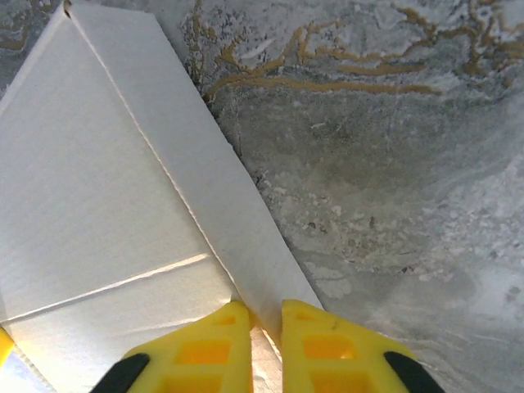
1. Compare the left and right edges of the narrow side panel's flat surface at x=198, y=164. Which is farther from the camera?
Right.
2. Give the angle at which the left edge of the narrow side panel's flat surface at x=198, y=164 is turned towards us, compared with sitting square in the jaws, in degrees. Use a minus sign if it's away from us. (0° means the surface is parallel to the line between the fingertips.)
44
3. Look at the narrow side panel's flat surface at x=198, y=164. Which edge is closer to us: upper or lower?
Lower.
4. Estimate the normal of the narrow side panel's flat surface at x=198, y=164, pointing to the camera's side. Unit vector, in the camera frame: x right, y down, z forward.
x=0.68, y=-0.24, z=-0.69
